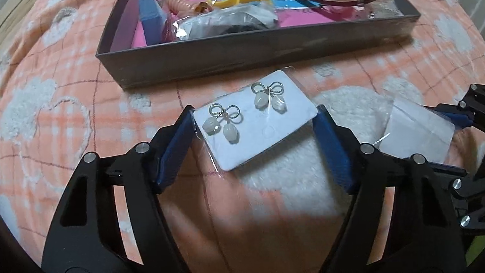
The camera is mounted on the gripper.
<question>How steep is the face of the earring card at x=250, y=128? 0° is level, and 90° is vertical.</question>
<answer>1 deg</answer>
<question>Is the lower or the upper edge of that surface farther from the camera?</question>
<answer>The upper edge</answer>
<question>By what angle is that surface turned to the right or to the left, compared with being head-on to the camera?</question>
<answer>To the right by 2 deg</answer>
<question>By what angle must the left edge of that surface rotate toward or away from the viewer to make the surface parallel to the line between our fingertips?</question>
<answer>Turn it away from the viewer by 2 deg</answer>
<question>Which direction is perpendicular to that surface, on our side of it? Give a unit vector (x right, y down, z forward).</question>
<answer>[0.00, -0.25, -0.97]</answer>
